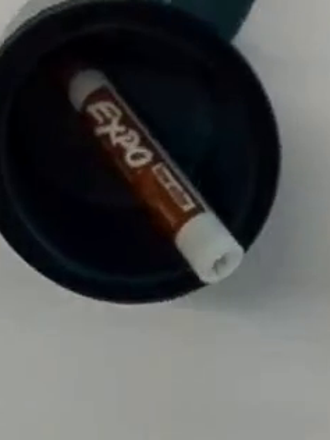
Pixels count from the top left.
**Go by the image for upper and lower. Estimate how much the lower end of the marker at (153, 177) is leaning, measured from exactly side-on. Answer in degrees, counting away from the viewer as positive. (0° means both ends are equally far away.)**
-29

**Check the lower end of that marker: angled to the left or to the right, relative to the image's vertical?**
right

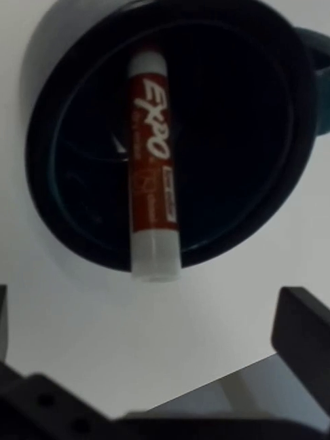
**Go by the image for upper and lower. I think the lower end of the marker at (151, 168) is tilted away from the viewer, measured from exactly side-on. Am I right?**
no

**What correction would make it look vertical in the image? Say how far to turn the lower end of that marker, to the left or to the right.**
turn it 4 degrees left

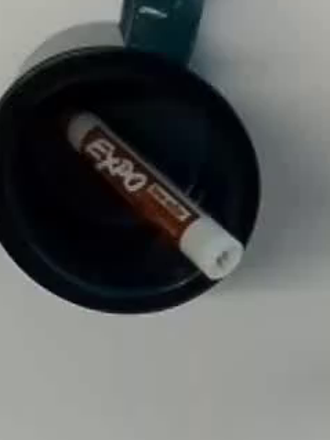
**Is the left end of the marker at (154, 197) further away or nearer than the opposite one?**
further away

